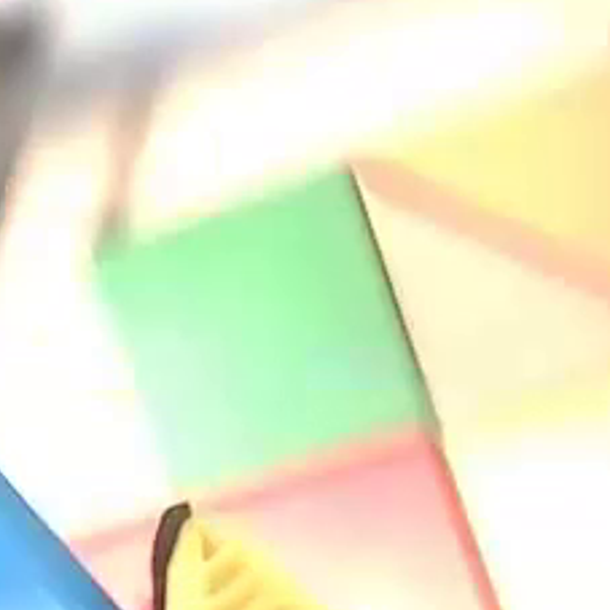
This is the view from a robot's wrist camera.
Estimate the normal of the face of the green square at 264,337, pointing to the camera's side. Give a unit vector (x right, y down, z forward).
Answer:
x=0.01, y=0.13, z=-0.99
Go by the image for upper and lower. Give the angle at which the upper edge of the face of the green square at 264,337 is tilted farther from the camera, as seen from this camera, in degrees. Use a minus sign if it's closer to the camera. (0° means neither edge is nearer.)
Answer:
-9
